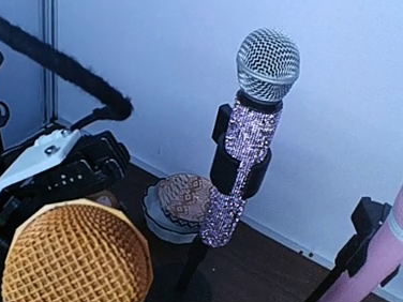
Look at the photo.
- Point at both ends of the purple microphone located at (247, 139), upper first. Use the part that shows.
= (272, 29) and (211, 246)
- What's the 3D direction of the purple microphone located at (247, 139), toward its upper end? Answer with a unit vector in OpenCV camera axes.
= [0.16, -0.75, -0.64]
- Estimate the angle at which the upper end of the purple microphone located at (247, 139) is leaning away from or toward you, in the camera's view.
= Toward me by 40 degrees.
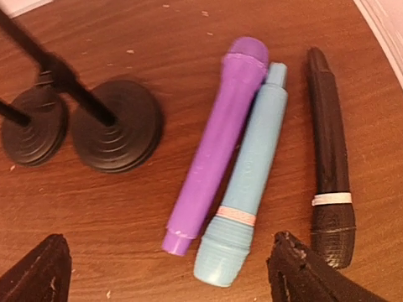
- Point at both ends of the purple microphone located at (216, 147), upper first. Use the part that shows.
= (254, 38) and (170, 253)
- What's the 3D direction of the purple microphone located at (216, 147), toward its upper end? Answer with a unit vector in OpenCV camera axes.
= [0.37, -0.92, 0.12]
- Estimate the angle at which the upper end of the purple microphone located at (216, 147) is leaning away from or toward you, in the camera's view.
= Away from me by 10 degrees.
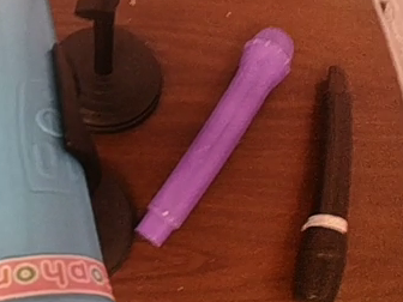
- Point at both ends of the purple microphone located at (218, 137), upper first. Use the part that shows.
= (279, 29) and (148, 241)
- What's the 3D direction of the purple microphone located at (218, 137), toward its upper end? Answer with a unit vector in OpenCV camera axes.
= [0.51, -0.78, 0.36]
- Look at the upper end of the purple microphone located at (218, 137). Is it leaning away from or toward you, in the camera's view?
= Away from me.
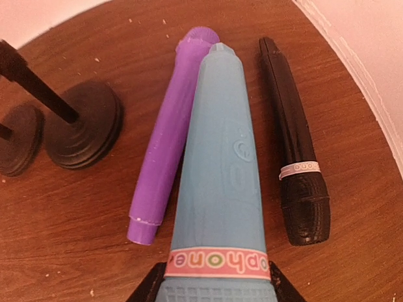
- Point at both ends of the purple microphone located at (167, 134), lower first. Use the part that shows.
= (141, 244) and (201, 25)
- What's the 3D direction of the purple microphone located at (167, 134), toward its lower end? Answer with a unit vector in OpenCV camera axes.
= [-0.22, 0.95, -0.21]
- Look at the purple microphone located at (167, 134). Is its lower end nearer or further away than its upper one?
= Nearer.
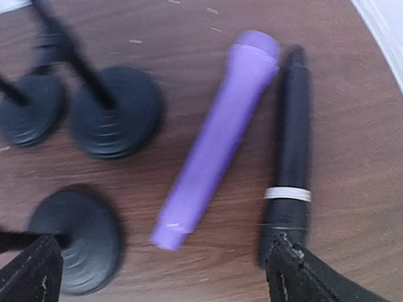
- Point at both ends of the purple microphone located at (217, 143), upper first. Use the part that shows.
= (266, 34) and (160, 247)
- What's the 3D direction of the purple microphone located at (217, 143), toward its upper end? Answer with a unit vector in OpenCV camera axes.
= [0.45, -0.87, 0.19]
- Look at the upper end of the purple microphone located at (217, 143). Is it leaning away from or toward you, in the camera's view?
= Away from me.
